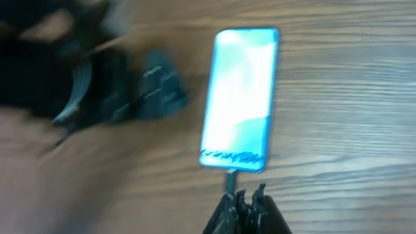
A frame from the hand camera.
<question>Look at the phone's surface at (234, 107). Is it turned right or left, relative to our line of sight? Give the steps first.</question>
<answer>Normal (right, down, forward): (-0.46, -0.12, -0.88)
Result: left</answer>
